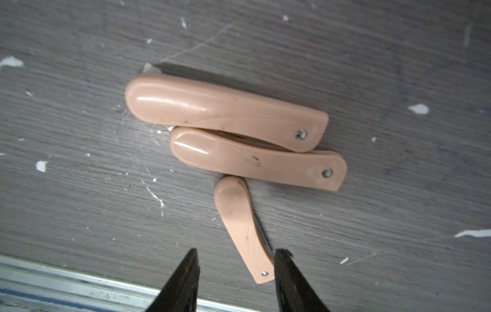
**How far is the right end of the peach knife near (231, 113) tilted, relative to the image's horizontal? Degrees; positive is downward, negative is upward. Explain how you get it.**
Ends: right (324, 133); left (125, 89)
Result: 13

